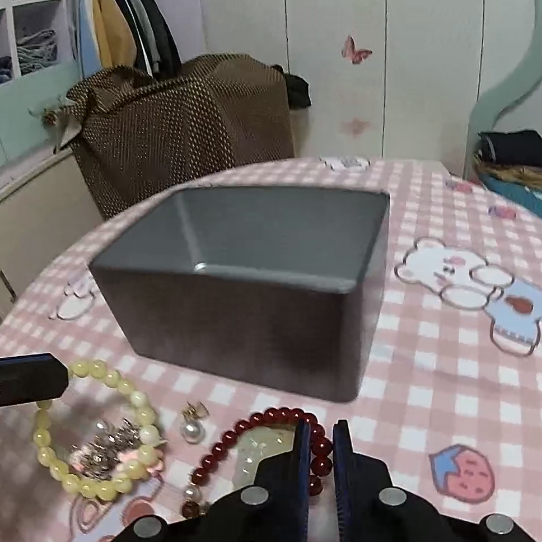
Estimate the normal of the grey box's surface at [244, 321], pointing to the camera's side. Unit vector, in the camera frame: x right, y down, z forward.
x=-0.37, y=0.57, z=-0.74
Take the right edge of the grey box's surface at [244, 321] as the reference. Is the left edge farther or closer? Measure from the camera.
Farther.
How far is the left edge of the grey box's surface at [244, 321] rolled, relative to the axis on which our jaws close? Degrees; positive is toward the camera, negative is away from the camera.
-16
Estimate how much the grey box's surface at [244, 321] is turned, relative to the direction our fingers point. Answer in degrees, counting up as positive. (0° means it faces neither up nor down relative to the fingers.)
-33
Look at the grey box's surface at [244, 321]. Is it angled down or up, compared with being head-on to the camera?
Down.
